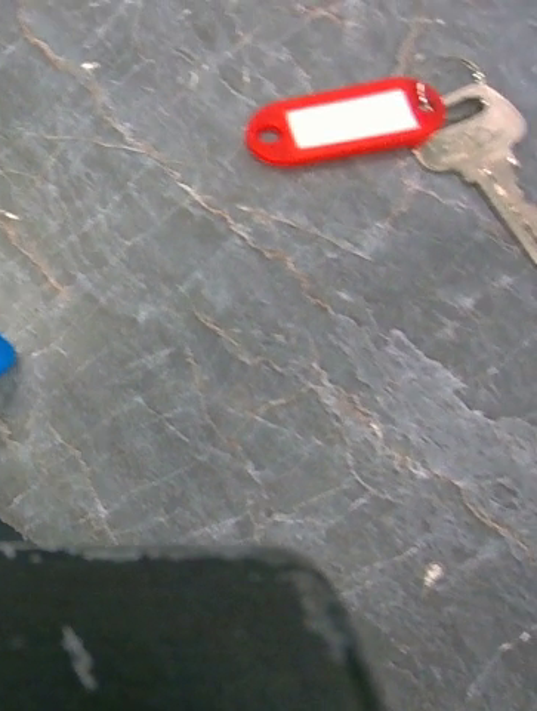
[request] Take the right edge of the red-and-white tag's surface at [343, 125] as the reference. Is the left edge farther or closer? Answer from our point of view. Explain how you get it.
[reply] Normal (right, down, forward): [0.20, -0.37, -0.91]
Result: Closer
